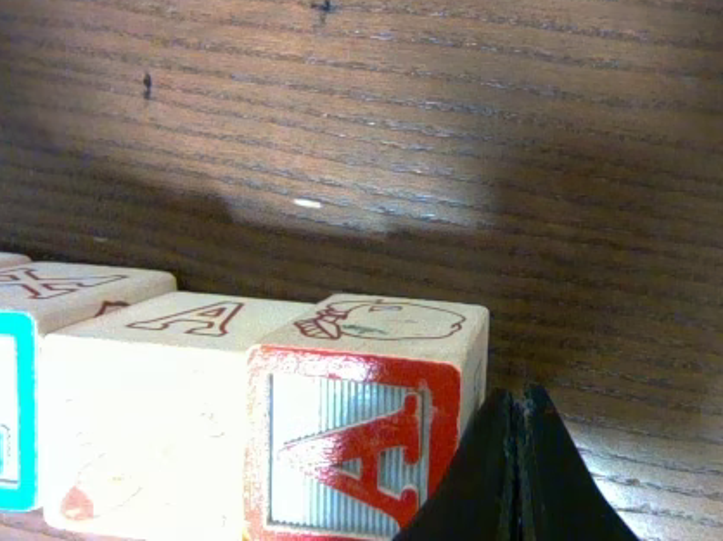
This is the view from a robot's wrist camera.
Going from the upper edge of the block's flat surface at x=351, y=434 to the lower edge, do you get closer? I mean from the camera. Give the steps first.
Normal (right, down, forward): (-0.32, 0.19, -0.93)
Result: no
